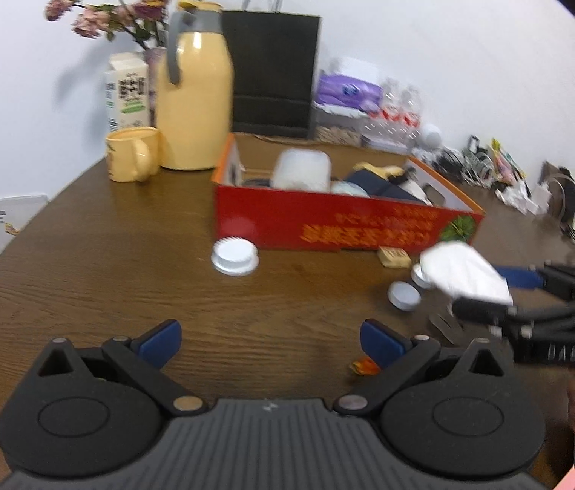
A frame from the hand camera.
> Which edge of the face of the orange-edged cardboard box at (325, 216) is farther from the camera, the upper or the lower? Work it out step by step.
Normal (right, down, forward): [0.10, 0.60, -0.79]
Result: lower
